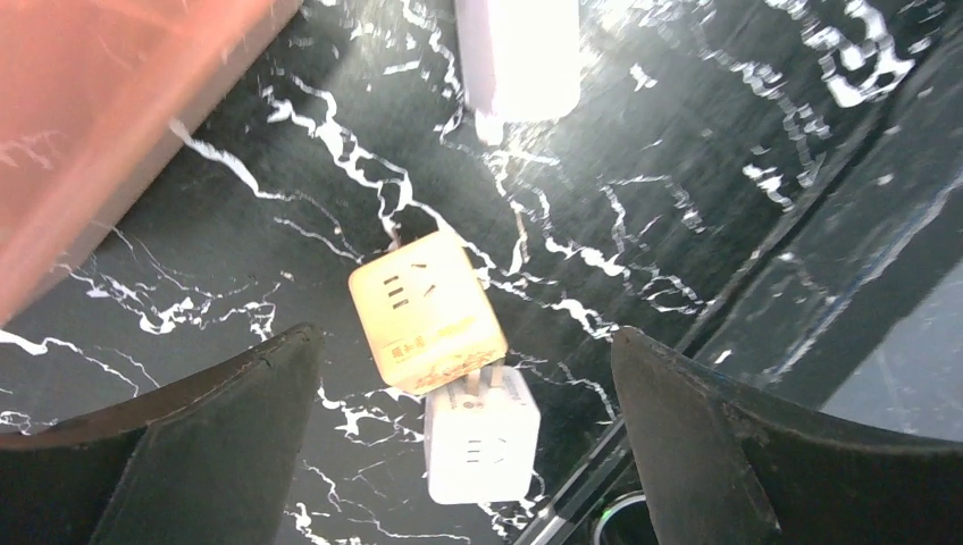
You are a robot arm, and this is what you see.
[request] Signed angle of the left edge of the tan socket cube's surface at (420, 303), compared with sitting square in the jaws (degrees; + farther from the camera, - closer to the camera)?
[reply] 5
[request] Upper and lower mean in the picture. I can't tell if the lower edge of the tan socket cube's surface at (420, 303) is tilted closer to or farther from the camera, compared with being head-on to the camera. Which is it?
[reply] closer
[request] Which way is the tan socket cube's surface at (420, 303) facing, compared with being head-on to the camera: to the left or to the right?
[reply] left
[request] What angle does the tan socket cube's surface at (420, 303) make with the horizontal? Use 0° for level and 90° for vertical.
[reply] 45 degrees
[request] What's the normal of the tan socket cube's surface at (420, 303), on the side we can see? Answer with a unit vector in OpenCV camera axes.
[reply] (-0.07, -0.40, -0.91)
